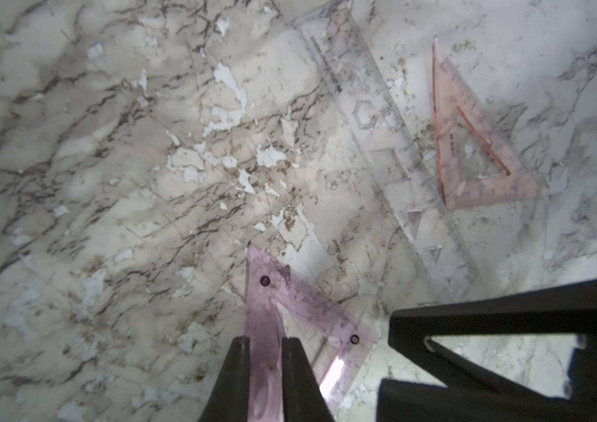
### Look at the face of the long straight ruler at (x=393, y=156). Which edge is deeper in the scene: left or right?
The right edge.

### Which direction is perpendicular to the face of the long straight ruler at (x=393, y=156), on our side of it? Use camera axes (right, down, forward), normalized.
[0.39, -0.02, -0.92]

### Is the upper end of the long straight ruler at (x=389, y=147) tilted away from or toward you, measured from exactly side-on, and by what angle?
Toward me by 14°.

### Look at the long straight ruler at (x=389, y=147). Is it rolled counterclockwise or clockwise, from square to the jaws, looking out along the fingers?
Counterclockwise.

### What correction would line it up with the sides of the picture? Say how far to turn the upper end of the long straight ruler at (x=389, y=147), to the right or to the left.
Turn it to the right by 27°.

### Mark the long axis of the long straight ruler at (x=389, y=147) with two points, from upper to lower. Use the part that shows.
(x=313, y=0) and (x=467, y=298)

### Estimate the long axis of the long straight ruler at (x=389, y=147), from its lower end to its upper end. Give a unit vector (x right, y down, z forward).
[-0.52, -0.83, -0.21]

